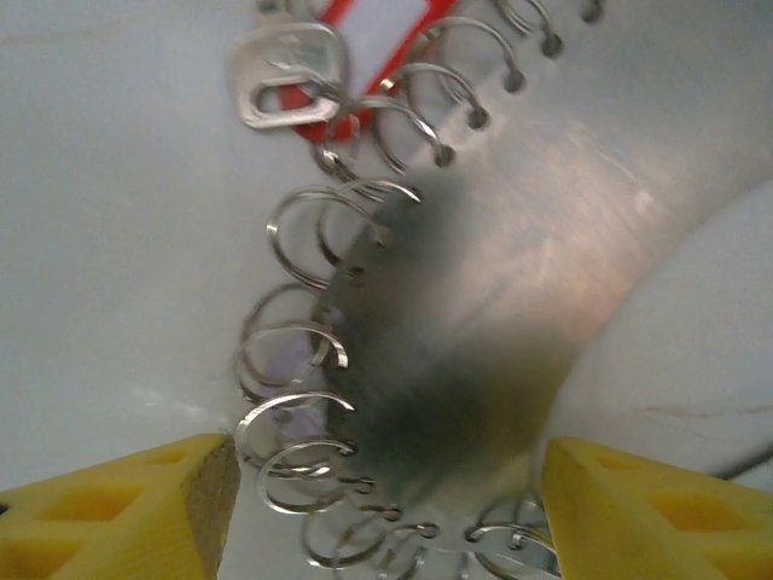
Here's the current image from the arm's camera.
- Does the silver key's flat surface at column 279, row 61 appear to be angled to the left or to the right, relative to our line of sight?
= to the left
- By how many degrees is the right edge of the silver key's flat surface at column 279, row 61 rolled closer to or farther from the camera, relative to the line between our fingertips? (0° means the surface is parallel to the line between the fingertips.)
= 4° closer to the camera
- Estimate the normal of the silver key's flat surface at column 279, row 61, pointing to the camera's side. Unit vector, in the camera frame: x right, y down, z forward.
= x=-0.07, y=0.09, z=-0.99
